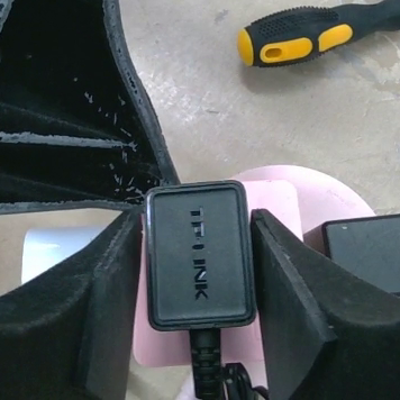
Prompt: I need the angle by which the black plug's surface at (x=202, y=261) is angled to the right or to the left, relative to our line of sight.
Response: left by 3 degrees

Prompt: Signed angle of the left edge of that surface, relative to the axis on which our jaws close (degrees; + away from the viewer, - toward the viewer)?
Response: 4

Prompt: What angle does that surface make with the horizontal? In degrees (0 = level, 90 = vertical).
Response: 3 degrees

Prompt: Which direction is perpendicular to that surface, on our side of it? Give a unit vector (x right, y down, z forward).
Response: [-0.07, -0.25, -0.97]

